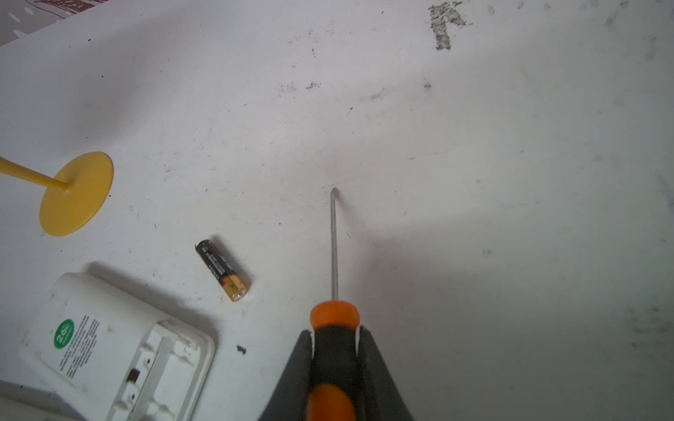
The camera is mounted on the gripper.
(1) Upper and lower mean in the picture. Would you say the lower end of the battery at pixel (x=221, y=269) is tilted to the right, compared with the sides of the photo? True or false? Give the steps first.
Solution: Ends: lower (x=241, y=297); upper (x=200, y=241)
Result: True.
